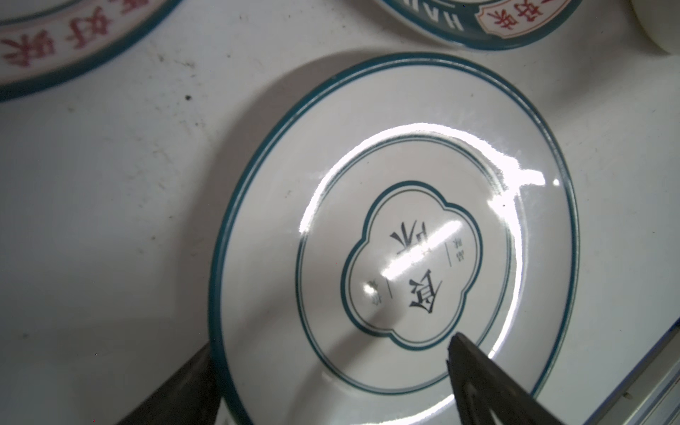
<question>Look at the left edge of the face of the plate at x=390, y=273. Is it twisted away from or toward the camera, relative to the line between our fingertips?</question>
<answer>Toward the camera.</answer>
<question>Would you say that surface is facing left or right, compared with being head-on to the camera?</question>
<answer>Right.</answer>
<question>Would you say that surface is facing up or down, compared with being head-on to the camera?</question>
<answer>Down.</answer>
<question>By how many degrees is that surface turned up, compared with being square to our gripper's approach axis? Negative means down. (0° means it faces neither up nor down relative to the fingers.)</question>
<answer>20</answer>
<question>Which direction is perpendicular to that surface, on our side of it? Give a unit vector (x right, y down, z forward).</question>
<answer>x=0.30, y=0.13, z=-0.95</answer>
